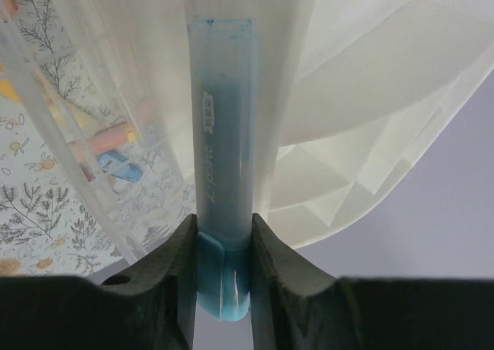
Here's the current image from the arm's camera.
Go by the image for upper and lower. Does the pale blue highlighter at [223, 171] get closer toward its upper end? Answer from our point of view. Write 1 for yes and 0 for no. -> 1
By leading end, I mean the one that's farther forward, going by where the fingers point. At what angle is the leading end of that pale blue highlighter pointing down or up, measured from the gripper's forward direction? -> 62 degrees up
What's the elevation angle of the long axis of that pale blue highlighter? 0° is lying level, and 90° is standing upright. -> 25 degrees
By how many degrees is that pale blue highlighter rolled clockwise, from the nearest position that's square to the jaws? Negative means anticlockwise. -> 0
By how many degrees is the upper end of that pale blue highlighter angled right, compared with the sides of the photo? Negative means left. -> -1
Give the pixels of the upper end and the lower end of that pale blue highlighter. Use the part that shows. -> [221, 18] and [225, 320]
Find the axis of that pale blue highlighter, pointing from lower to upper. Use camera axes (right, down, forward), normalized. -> [0.02, -0.93, -0.36]
